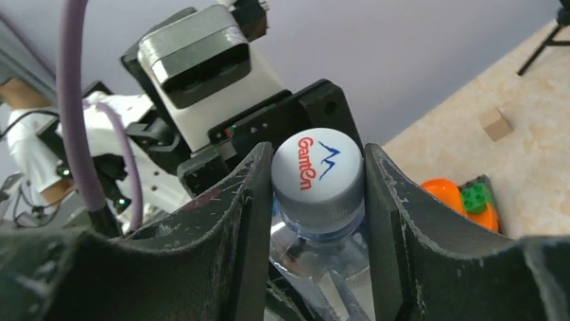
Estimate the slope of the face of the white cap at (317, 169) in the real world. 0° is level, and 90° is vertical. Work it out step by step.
Normal (right, down, forward): (-0.14, -0.58, -0.80)
Up: (-0.69, -0.62, -0.38)
Result: 40 degrees
